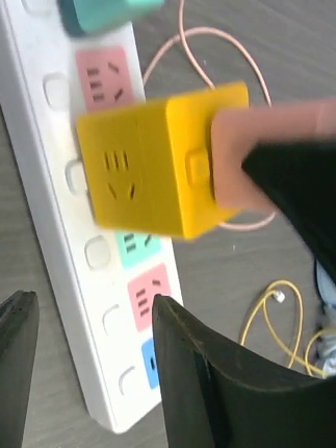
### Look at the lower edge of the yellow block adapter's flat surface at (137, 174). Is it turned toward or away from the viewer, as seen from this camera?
away

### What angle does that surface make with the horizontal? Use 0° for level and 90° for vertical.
89°

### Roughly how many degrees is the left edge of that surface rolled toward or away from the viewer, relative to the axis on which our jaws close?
47° away

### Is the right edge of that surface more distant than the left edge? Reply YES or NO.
NO

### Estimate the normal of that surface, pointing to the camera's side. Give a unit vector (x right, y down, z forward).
[-0.63, 0.30, -0.72]

